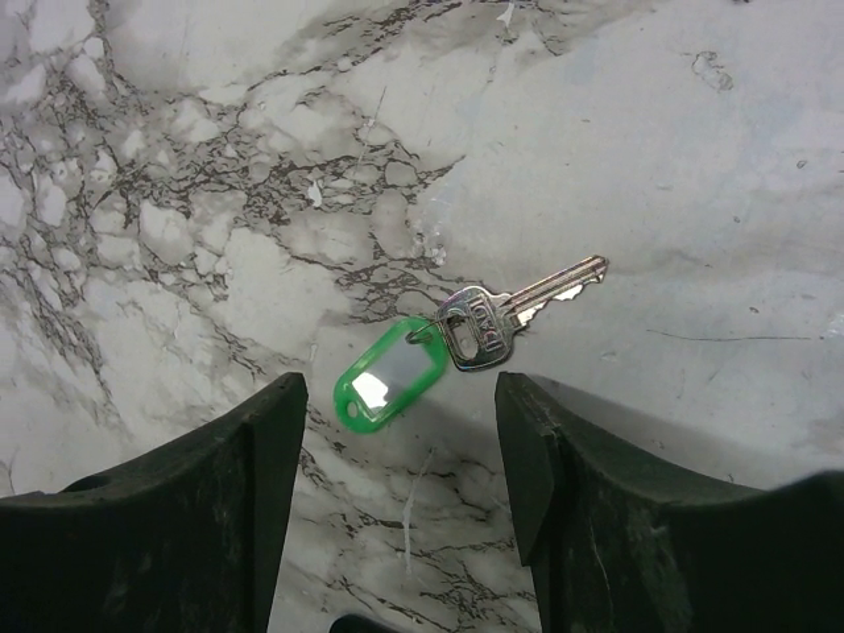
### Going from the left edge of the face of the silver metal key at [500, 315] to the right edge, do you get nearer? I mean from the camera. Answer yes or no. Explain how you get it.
Normal (right, down, forward): x=-0.46, y=-0.02, z=-0.89
Result: Yes.

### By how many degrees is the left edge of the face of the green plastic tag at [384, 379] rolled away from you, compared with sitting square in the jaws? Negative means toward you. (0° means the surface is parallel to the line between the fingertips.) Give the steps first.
Normal (right, down, forward): x=-0.45, y=0.00, z=-0.89
Line between the fingertips: x=1.00, y=-0.01, z=0.01
Result: 27

